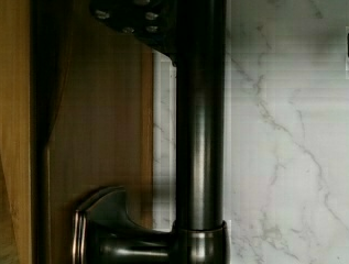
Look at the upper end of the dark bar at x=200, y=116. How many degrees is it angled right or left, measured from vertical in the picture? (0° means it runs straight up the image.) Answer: 1 deg right
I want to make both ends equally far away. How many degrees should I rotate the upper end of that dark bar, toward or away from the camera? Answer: turn it 3 deg away from the camera
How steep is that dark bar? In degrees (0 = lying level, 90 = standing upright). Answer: 2 deg
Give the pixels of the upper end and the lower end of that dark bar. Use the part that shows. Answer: x=202, y=0 and x=198, y=229
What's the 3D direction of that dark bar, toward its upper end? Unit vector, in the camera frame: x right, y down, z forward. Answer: [0.01, -1.00, -0.09]
